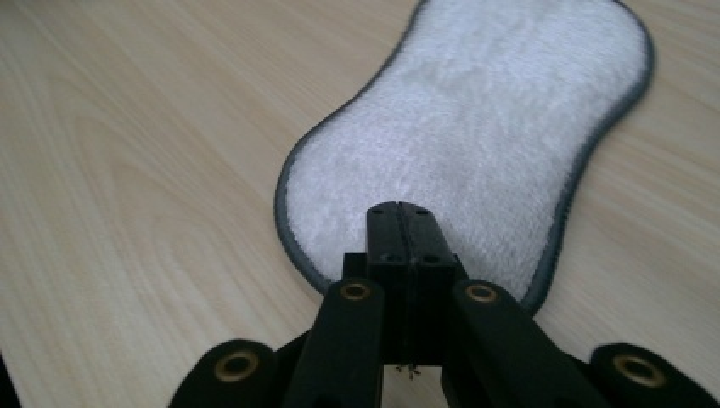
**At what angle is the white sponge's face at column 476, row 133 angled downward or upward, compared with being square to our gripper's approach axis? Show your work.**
Normal (right, down, forward): [-0.09, -0.42, -0.90]
Fingers: [-0.01, -0.31, 0.95]
Result: 43° upward

